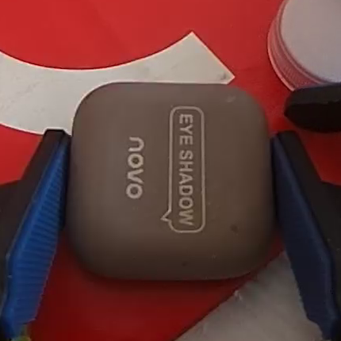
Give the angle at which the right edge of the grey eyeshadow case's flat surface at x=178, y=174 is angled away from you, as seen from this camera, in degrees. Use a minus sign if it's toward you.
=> 3
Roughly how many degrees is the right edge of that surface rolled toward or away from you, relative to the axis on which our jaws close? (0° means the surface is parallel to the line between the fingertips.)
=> 2 degrees away
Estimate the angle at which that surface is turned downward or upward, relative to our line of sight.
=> 17 degrees up
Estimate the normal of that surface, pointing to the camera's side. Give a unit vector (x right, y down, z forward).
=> [0.04, -0.30, -0.95]
